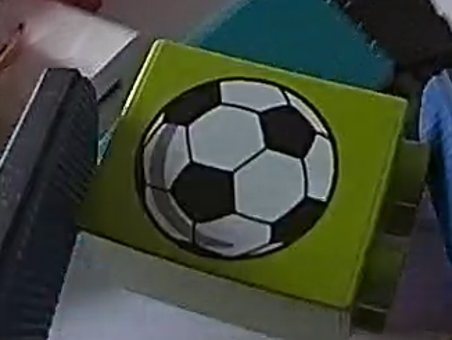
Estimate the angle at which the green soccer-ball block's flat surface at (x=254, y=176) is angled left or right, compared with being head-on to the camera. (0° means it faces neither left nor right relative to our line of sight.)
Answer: Left by 7°
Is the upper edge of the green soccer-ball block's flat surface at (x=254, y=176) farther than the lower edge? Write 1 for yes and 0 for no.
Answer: 1
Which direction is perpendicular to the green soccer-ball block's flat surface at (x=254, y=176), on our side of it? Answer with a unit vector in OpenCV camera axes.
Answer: x=-0.15, y=-0.36, z=-0.92
